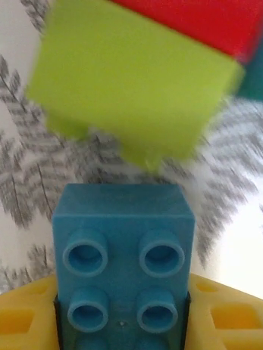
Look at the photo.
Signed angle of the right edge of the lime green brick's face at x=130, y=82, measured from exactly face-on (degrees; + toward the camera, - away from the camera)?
-1
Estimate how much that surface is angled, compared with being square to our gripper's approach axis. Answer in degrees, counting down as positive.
-6
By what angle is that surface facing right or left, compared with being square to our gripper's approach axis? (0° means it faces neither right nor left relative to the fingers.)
2° left
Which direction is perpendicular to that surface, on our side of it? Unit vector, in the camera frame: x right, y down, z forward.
x=0.02, y=0.32, z=-0.95
